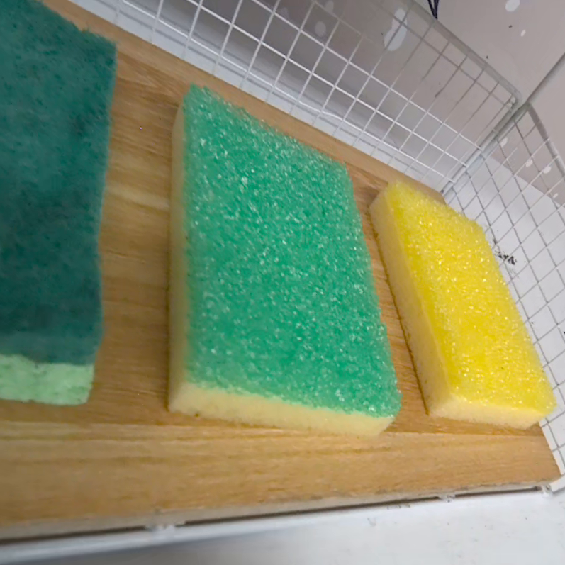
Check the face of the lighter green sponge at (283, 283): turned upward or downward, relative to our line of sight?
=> upward
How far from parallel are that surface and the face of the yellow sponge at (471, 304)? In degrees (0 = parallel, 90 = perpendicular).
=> 2°
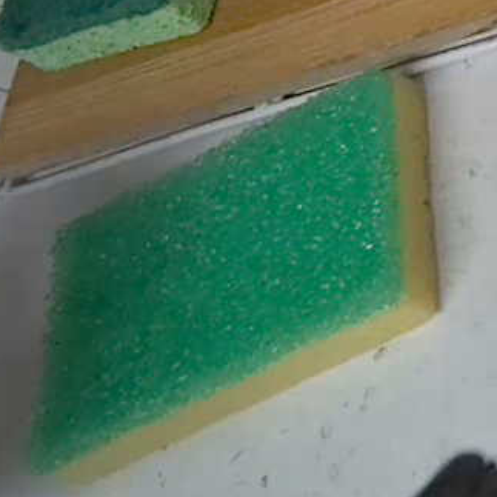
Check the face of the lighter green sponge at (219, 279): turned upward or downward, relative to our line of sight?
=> upward
